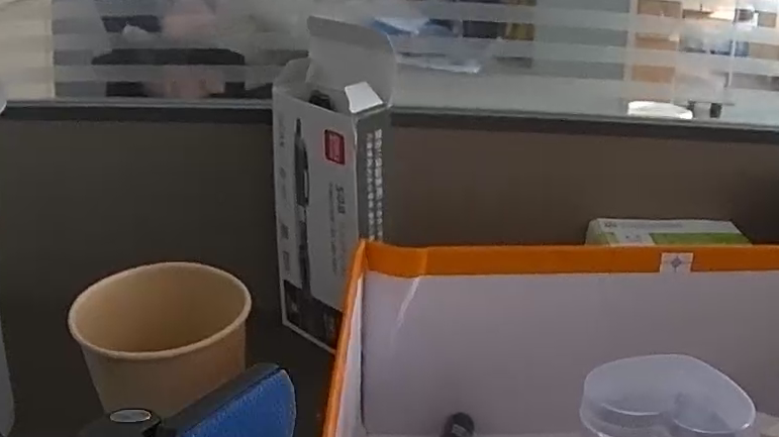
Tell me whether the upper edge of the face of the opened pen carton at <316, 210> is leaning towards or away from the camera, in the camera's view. towards
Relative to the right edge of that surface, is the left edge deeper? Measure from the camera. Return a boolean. true
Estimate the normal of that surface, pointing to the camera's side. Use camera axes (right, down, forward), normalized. [-0.73, 0.27, -0.62]
